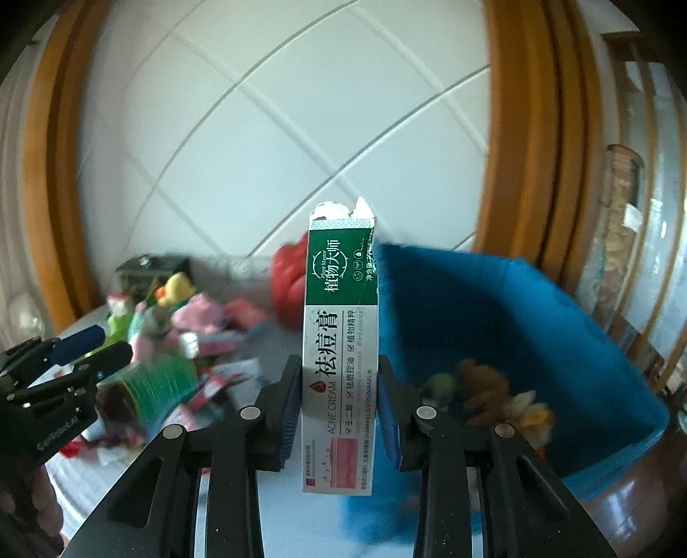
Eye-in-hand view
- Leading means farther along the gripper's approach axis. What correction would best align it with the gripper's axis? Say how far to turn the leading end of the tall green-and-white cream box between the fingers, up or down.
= Turn it down by 65 degrees
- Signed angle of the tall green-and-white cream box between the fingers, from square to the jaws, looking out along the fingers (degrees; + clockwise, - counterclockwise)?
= 2
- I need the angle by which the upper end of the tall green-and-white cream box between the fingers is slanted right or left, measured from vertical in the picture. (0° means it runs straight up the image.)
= Right by 2 degrees
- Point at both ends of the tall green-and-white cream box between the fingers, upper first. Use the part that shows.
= (346,197) and (335,496)
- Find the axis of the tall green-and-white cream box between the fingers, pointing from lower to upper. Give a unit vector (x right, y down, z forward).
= (0.03, -0.97, 0.22)
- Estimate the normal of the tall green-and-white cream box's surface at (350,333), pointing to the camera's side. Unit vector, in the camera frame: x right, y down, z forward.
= (-0.09, -0.22, -0.97)
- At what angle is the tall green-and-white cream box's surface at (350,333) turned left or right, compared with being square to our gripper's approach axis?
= Left by 7 degrees
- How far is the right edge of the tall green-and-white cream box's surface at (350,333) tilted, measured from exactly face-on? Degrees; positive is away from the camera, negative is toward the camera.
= -4
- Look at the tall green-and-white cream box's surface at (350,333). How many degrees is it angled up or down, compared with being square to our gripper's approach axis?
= Up by 25 degrees
